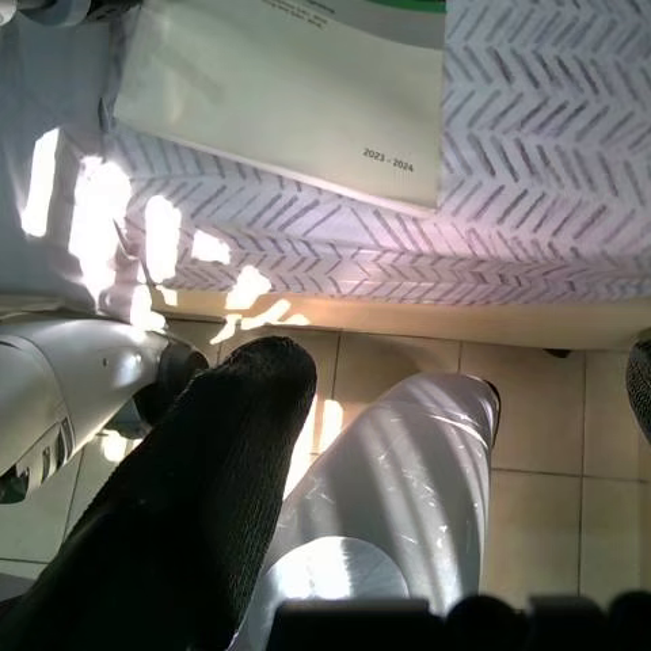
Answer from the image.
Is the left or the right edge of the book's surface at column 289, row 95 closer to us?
Right.
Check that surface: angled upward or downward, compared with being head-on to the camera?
Up.
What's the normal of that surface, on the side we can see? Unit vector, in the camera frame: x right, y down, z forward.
[-0.24, -0.20, -0.95]
